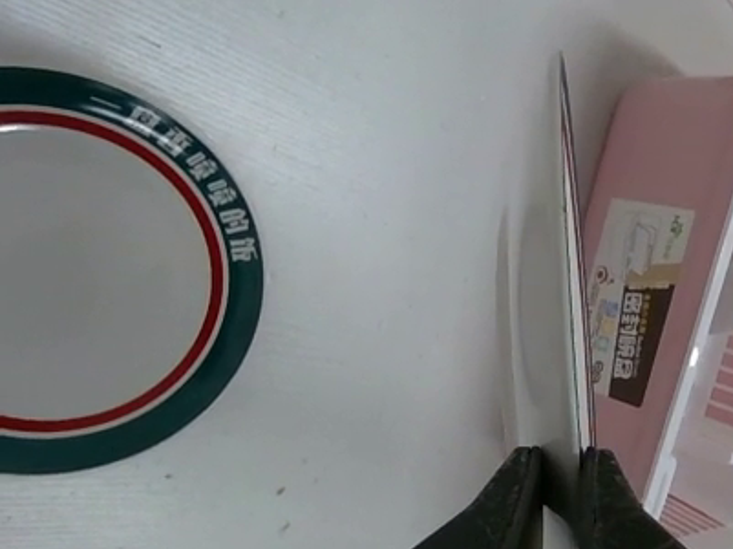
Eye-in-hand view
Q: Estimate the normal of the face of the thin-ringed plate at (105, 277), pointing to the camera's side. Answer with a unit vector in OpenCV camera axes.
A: x=0.55, y=0.19, z=-0.81
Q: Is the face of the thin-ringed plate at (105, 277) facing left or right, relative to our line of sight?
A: Right.
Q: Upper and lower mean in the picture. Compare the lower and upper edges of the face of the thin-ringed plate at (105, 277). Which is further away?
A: Lower.
